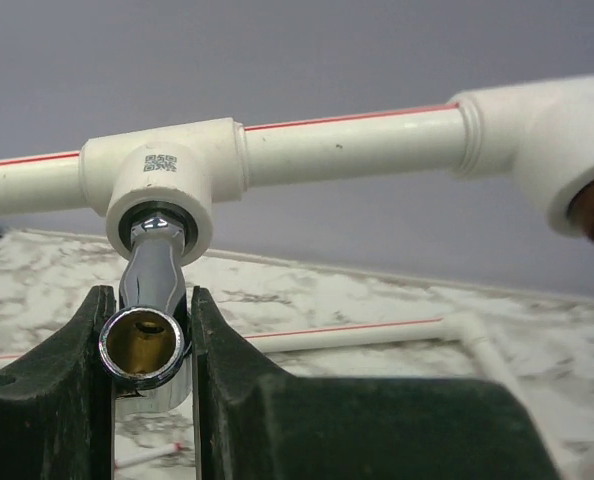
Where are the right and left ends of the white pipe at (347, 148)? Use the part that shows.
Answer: (466, 131) and (246, 162)
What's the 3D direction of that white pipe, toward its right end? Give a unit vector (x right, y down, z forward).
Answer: (0.98, -0.12, 0.14)
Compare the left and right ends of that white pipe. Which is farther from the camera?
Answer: right
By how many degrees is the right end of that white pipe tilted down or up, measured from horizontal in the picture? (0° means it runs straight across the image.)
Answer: up by 8°
